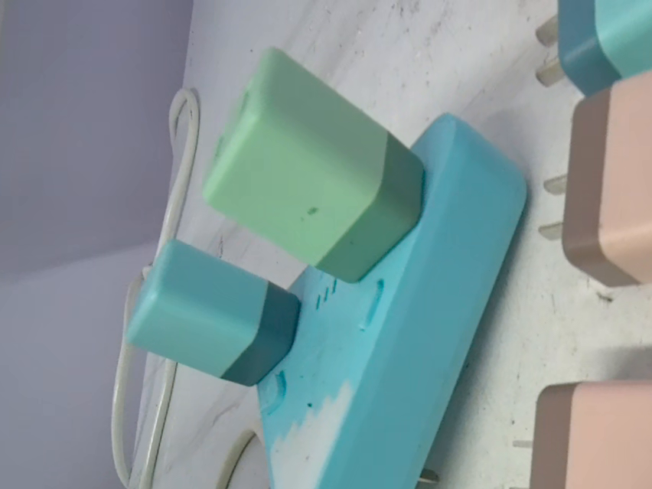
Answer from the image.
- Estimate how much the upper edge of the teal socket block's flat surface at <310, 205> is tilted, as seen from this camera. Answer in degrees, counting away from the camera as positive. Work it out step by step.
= Normal (right, down, forward): (-0.20, 0.70, -0.69)
Result: -43
